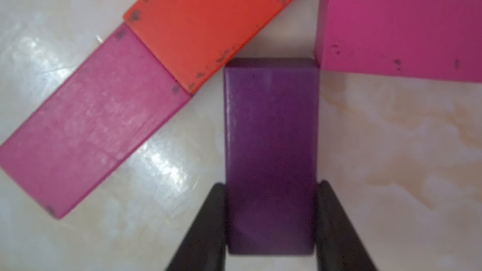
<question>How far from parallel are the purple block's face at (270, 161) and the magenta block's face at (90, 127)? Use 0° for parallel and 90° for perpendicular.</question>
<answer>4°</answer>
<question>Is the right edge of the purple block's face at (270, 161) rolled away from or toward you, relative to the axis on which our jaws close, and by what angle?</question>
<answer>1° toward</answer>
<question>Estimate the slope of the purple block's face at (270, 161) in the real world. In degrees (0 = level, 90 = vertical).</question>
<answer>3°</answer>
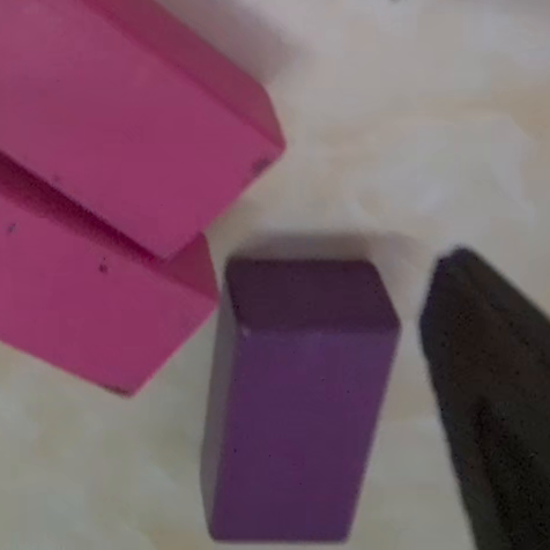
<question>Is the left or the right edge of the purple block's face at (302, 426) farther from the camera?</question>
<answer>right</answer>
